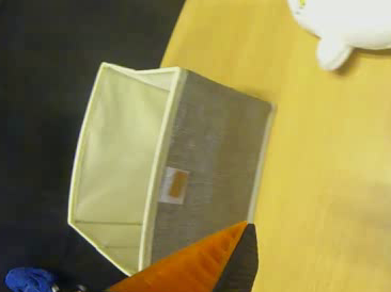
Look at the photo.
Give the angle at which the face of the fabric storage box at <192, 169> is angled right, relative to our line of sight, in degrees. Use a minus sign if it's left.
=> 43
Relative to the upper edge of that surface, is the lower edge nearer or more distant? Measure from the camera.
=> More distant
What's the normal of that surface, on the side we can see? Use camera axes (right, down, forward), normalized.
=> (0.67, 0.17, -0.72)
